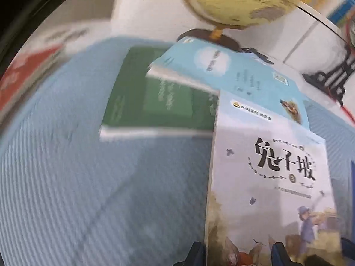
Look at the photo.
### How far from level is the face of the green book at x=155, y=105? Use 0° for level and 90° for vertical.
5 degrees.

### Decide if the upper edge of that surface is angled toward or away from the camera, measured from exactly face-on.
Away from the camera.

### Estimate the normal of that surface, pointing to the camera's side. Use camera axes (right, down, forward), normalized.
(0.13, -0.60, -0.79)

